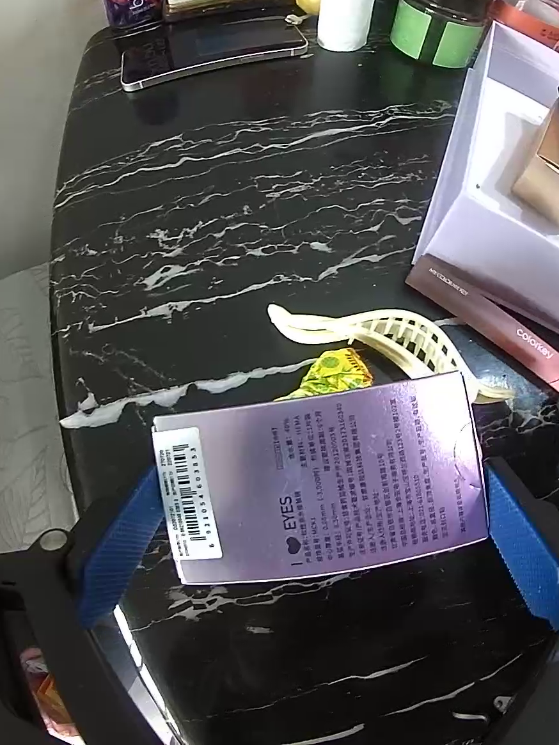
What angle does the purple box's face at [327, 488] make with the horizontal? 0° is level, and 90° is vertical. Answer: 4 degrees.
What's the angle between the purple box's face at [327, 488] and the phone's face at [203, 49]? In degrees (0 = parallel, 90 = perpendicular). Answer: 5 degrees.
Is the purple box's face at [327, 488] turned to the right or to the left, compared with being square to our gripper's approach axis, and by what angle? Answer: 0 degrees.
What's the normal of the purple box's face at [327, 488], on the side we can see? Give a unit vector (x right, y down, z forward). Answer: [-0.08, -0.18, -0.98]
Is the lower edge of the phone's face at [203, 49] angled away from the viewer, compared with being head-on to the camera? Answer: No.
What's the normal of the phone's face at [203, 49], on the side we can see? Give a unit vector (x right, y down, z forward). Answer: [-0.03, -0.25, -0.97]
